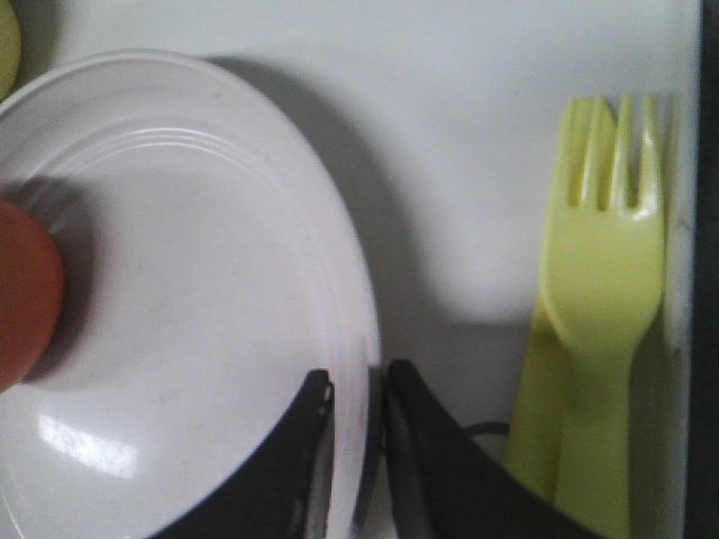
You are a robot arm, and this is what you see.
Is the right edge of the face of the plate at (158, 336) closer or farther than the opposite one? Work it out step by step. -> Normal (right, down, forward): [-0.38, -0.12, -0.92]
Result: closer
